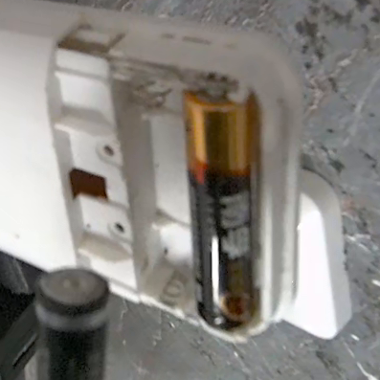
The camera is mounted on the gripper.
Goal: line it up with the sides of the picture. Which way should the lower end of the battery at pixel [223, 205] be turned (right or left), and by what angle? Turn it 3 degrees left
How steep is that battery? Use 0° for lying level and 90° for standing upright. 3 degrees
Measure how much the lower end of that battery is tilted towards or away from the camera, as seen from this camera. 39 degrees away from the camera
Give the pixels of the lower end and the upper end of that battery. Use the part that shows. [230, 328] and [216, 88]
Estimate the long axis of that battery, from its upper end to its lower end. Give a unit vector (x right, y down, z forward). [0.06, 0.80, 0.59]
